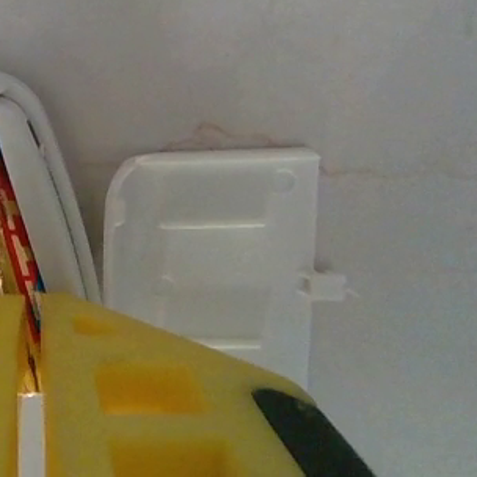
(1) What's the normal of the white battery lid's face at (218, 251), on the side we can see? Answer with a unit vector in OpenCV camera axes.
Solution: (0.20, 0.45, -0.87)
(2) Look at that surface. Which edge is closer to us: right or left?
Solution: The left edge
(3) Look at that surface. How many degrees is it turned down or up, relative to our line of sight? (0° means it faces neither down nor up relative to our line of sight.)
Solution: 29 deg down
